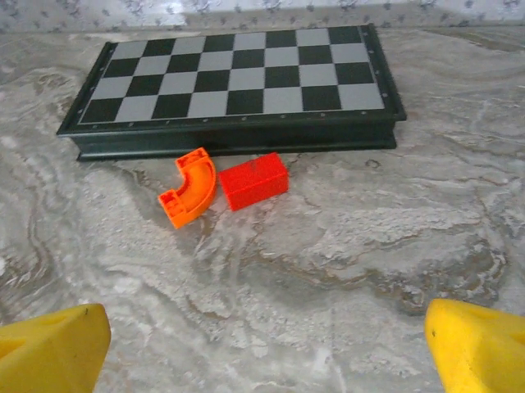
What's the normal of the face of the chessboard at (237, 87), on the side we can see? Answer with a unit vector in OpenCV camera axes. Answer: [-0.08, -0.56, -0.82]
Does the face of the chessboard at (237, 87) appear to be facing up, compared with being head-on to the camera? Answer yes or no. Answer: yes
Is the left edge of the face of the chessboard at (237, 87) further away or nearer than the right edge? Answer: further away
